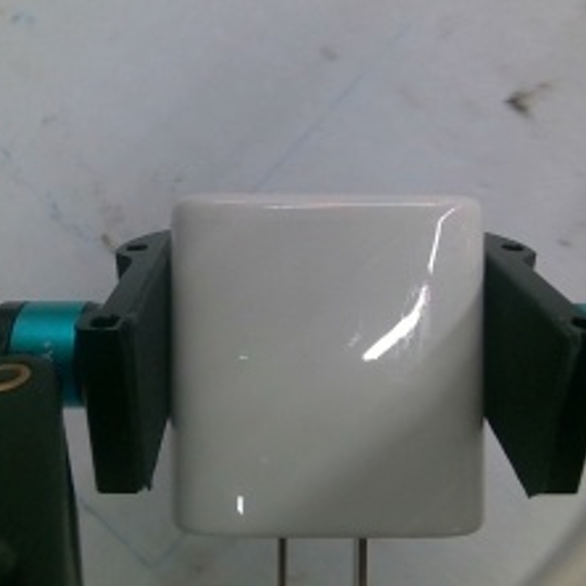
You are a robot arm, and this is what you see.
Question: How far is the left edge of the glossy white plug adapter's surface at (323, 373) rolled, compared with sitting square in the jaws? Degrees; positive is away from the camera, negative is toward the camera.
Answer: 2

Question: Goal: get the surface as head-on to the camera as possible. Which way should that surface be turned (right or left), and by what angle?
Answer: Turn it 4° left.

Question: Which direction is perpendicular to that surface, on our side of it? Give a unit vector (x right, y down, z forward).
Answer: [0.02, 0.00, -1.00]

